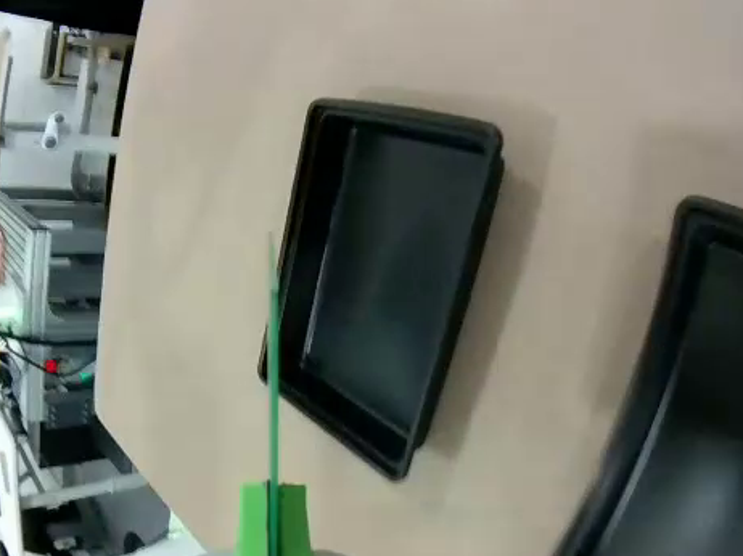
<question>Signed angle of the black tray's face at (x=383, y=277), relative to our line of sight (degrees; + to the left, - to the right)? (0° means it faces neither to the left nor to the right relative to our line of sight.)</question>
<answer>41</answer>
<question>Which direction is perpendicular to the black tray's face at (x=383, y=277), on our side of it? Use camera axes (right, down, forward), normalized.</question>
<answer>x=-0.67, y=-0.01, z=-0.74</answer>
